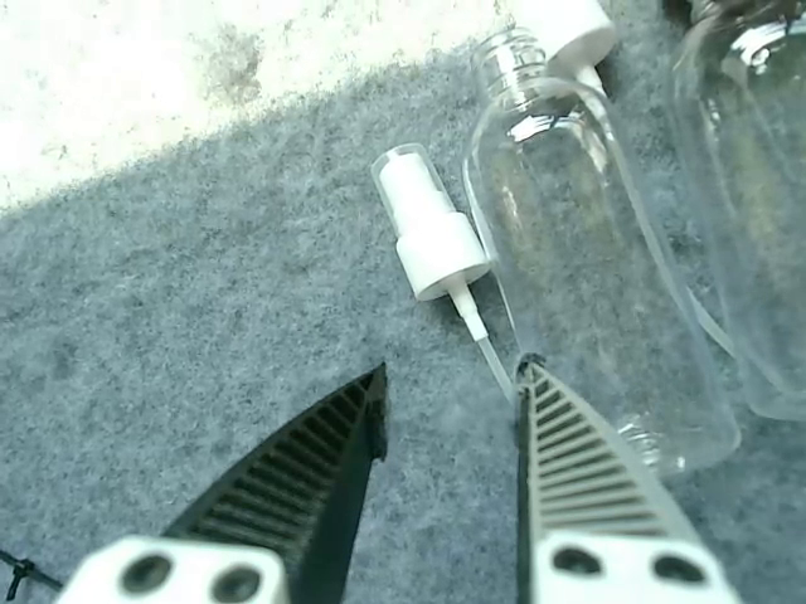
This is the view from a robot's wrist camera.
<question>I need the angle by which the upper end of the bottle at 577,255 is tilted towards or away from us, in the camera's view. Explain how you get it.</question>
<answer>Ends: upper 475,47; lower 685,472
Axis, lower to upper (right, down, forward): x=-0.40, y=-0.91, z=0.14
Result: 6 degrees away</answer>
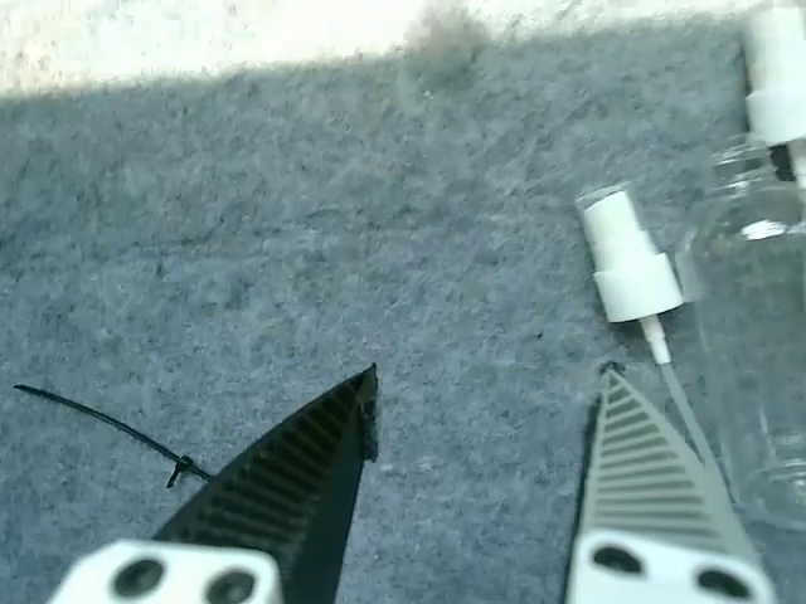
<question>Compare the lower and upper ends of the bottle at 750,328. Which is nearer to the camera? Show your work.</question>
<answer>Ends: upper 729,141; lower 770,526
Axis, lower to upper (right, down, forward): x=-0.21, y=-0.96, z=-0.17
Result: Upper</answer>
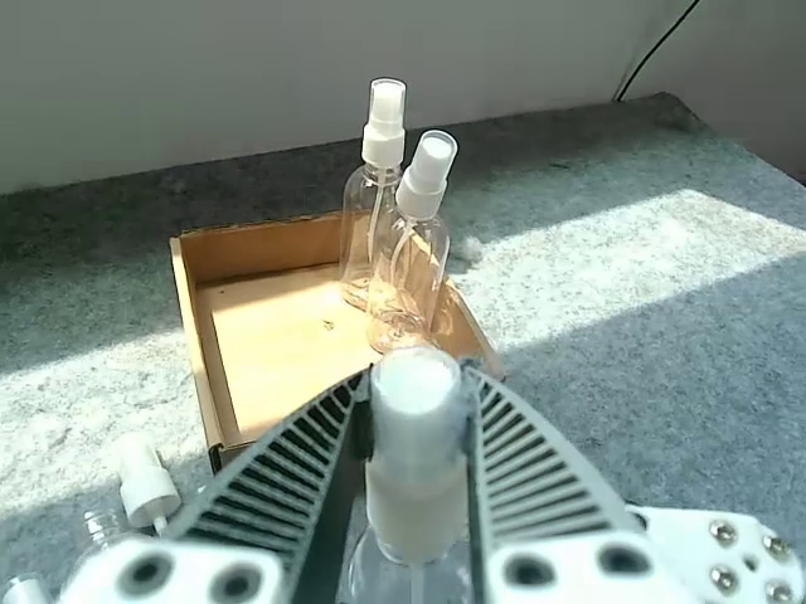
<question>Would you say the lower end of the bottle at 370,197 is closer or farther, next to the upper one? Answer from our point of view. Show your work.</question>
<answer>Ends: lower 345,305; upper 396,80
Axis, upper to lower (right, down, forward): x=-0.23, y=0.71, z=0.67
Result: Farther</answer>
